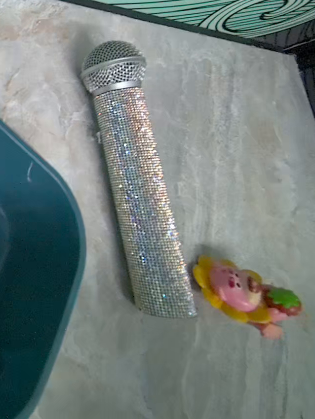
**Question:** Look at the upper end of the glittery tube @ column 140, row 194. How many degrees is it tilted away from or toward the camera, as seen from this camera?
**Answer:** 3 degrees toward the camera

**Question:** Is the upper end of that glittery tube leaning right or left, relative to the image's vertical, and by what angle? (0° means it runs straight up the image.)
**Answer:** 12 degrees left

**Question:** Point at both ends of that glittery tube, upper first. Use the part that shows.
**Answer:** column 117, row 88 and column 165, row 317

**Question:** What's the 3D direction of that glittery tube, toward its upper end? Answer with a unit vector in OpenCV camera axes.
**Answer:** x=-0.11, y=-0.99, z=-0.09

